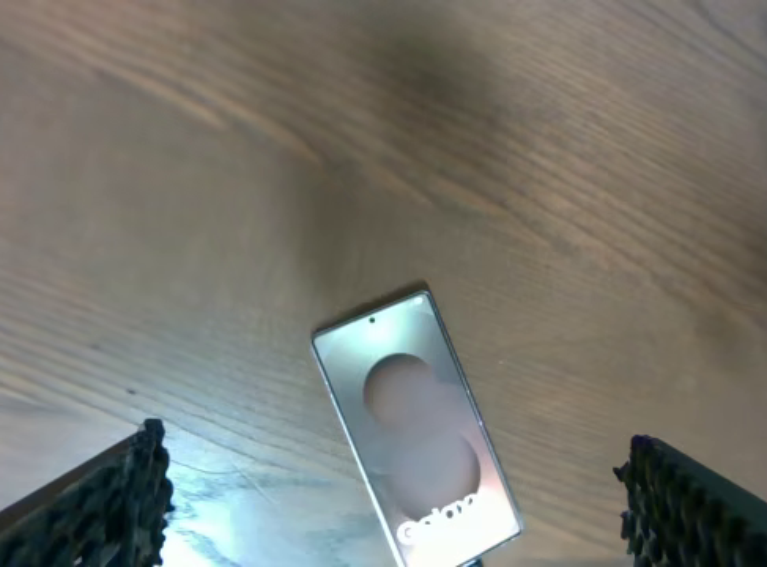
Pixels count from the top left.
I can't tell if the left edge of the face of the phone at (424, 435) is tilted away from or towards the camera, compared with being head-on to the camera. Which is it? Towards the camera.
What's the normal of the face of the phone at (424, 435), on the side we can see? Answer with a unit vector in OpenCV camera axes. x=0.14, y=-0.08, z=-0.99
